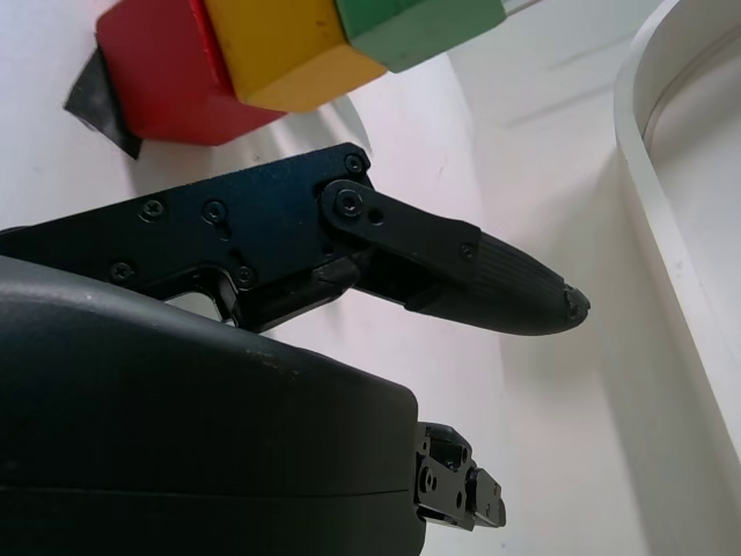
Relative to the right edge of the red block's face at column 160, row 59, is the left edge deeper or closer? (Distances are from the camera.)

Deeper

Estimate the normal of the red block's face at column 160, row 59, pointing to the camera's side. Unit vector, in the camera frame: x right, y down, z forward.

(-0.39, 0.20, -0.90)

